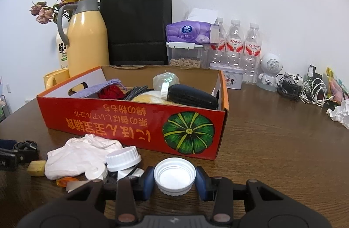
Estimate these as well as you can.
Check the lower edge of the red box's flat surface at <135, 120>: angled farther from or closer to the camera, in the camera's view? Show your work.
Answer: Normal (right, down, forward): x=-0.23, y=0.48, z=-0.85
Result: farther from the camera
